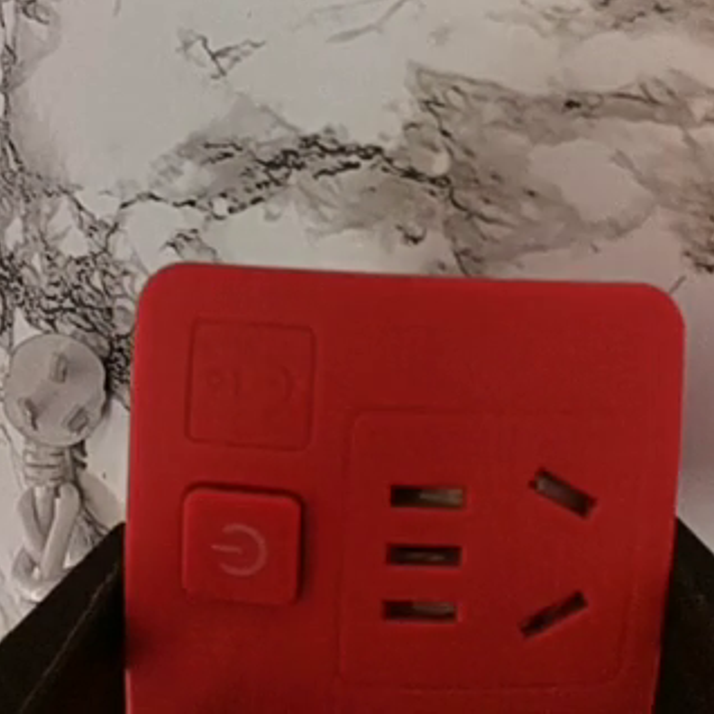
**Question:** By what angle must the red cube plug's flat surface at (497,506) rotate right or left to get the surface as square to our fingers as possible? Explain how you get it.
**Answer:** Normal (right, down, forward): x=-0.07, y=0.03, z=-1.00
Fingers: x=0.01, y=-0.64, z=0.77
Result: turn it 4° right

